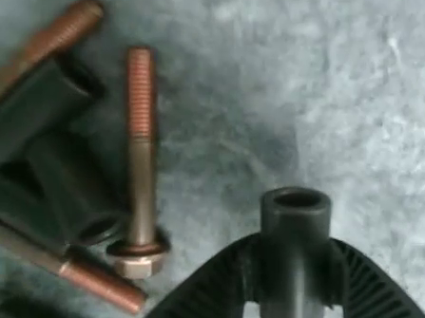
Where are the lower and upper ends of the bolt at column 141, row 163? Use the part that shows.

column 142, row 278 and column 139, row 47

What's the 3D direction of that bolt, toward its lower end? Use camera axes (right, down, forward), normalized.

(-0.02, 0.99, 0.15)

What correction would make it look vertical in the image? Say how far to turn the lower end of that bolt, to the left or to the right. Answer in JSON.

{"turn": "left", "degrees": 1}

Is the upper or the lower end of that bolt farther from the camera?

lower

